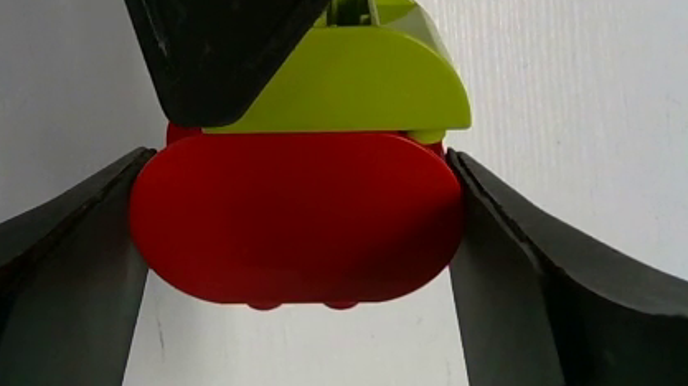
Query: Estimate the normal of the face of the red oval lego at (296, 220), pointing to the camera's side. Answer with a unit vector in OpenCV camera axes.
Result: (0.04, 0.53, -0.85)
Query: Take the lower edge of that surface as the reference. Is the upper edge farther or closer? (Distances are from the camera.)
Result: closer
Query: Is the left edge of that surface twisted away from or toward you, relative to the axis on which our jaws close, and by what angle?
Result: 1° toward
